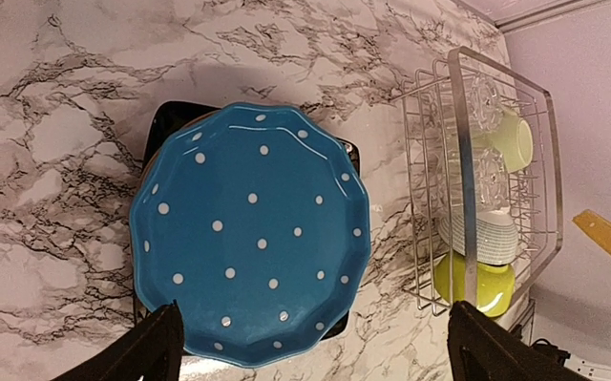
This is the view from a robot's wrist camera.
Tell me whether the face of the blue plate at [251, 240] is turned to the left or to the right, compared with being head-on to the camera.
To the right.
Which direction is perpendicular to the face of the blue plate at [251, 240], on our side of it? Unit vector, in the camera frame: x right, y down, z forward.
[0.55, -0.03, -0.83]
